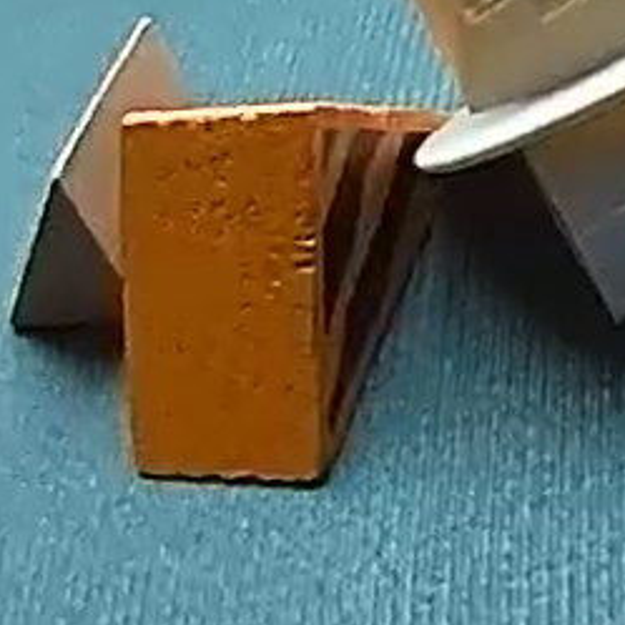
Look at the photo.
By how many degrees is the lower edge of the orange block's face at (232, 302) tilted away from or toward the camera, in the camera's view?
5 degrees away from the camera

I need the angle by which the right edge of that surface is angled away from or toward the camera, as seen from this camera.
35 degrees toward the camera

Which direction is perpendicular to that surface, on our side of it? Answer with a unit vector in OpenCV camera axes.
x=-0.53, y=0.07, z=-0.84

